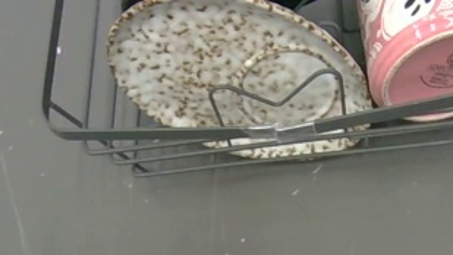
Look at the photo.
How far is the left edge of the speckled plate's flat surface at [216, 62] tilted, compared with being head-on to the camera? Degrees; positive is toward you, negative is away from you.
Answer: -3
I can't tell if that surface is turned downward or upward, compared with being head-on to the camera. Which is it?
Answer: Down.
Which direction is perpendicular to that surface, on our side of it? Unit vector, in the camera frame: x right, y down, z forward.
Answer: x=-0.03, y=0.68, z=-0.74
